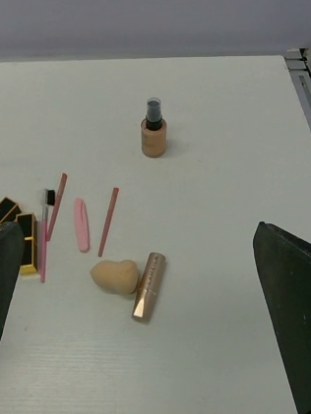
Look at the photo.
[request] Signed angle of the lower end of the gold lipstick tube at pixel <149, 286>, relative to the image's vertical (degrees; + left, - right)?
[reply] 17
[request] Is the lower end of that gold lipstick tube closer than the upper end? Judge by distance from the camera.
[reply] Yep.
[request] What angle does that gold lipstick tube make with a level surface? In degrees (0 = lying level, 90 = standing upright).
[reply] 1°.
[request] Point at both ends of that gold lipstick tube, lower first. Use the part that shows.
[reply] <139, 320> and <159, 253>
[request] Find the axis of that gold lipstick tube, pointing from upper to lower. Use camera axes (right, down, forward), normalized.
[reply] [-0.28, 0.83, -0.49]
